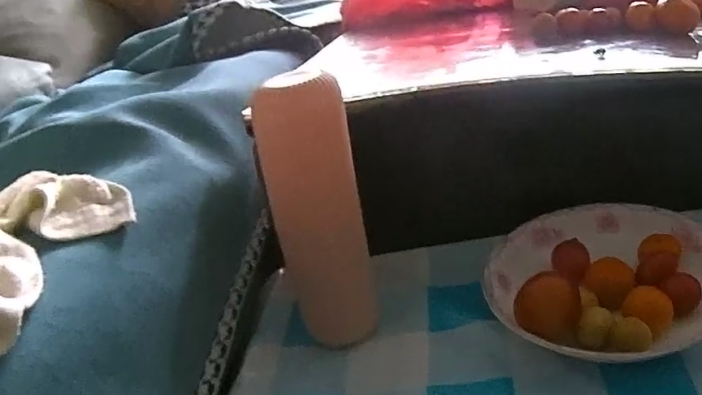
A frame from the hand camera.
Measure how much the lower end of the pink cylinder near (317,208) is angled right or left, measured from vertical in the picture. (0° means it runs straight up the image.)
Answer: right by 13 deg
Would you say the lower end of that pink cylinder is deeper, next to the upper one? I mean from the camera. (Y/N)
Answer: Y
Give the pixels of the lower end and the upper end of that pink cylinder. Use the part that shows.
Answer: (352,343) and (290,71)
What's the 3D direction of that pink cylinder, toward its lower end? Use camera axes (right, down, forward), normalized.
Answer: (0.19, 0.90, 0.39)
